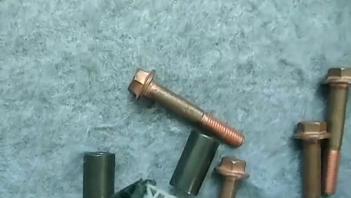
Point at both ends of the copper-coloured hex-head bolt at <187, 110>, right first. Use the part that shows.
<243, 143> and <132, 78>

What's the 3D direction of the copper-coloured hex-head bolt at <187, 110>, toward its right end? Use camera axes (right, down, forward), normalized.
x=0.85, y=0.50, z=0.14

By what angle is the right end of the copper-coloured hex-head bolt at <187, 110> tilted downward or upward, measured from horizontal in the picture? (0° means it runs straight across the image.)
30° down.

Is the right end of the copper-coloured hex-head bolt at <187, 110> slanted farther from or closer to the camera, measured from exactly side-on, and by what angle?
12° farther.

